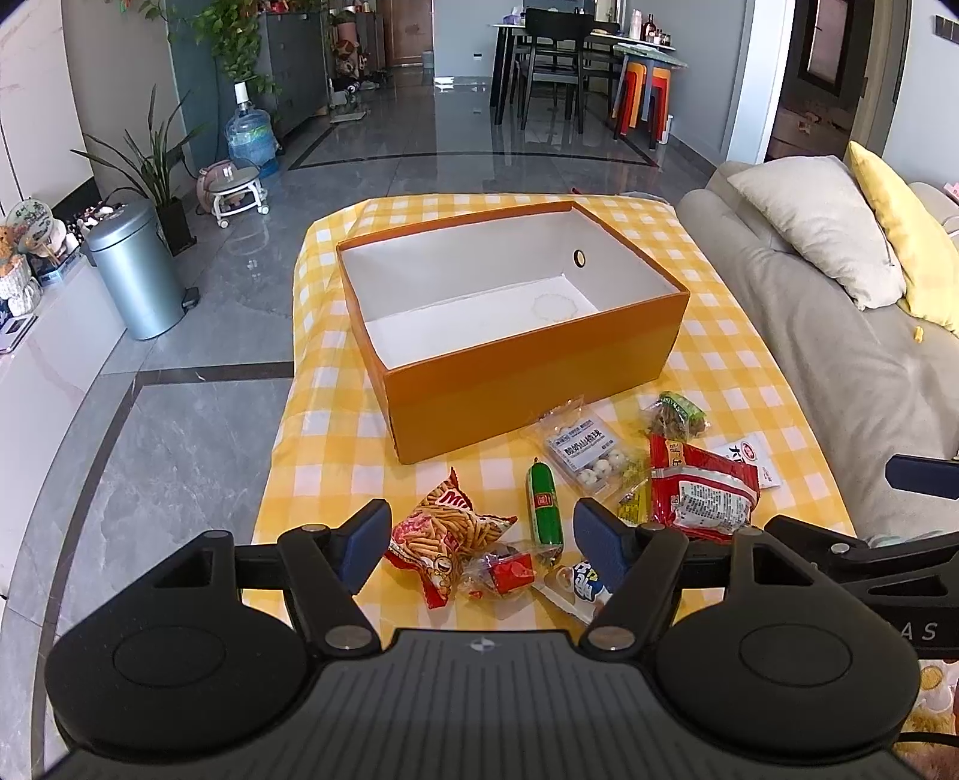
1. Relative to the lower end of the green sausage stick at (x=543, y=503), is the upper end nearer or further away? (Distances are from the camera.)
further away
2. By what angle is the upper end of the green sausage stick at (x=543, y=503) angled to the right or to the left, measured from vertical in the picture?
left by 6 deg
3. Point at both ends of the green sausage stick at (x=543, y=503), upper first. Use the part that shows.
(x=538, y=458) and (x=547, y=548)
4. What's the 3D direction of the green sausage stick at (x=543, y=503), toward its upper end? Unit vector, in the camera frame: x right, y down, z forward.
[-0.02, -0.74, 0.67]
